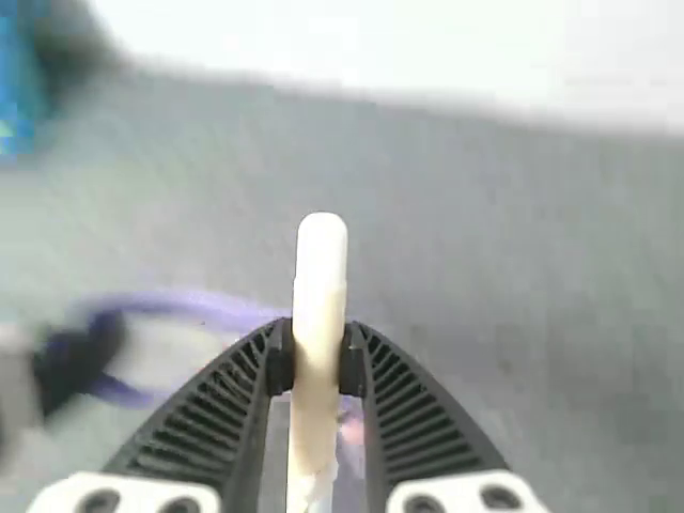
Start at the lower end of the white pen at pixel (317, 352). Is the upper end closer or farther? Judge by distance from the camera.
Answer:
Closer.
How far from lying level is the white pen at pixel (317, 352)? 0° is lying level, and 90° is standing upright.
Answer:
50°.
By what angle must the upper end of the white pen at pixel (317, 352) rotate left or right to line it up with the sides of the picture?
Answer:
Turn it 3° left.
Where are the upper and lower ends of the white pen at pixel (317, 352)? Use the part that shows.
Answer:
(325, 212) and (309, 512)
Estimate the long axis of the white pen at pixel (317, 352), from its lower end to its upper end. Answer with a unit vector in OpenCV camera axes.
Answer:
[0.06, -0.94, -0.34]
